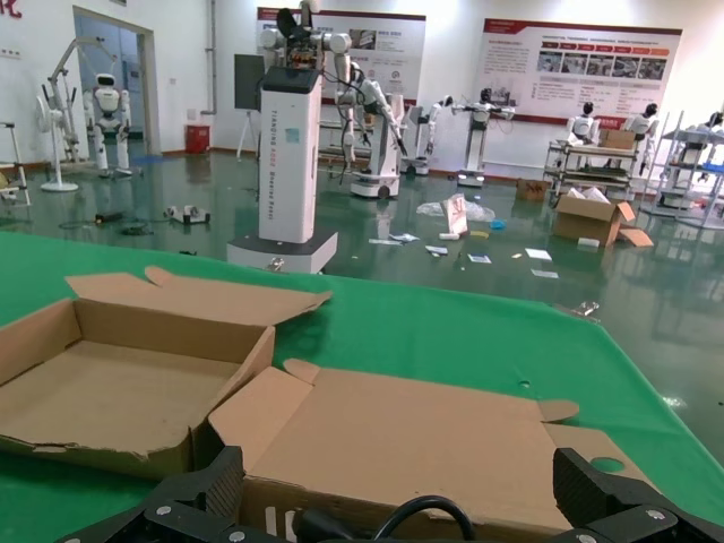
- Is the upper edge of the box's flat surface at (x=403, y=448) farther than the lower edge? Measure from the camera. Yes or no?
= yes
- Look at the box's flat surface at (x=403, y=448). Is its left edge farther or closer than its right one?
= closer
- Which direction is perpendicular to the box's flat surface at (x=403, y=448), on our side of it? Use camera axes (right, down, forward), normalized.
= x=0.12, y=-0.99, z=-0.12
